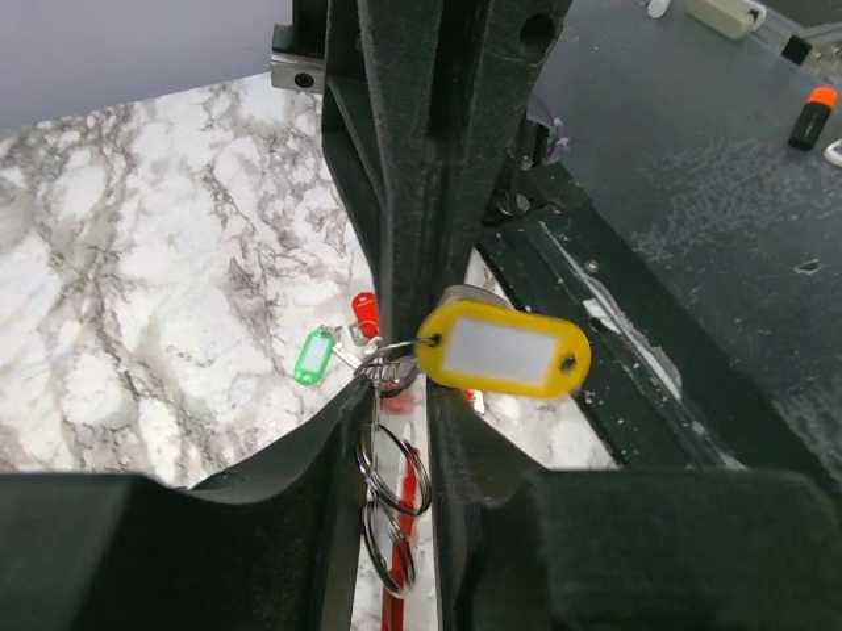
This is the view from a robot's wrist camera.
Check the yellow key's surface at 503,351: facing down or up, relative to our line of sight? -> down
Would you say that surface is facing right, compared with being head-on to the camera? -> yep
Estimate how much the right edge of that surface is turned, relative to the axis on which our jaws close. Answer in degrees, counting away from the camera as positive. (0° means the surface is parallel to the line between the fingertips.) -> 17
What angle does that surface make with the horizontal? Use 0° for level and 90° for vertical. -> 58 deg
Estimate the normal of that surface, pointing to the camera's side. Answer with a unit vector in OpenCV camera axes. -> x=0.29, y=0.35, z=-0.89
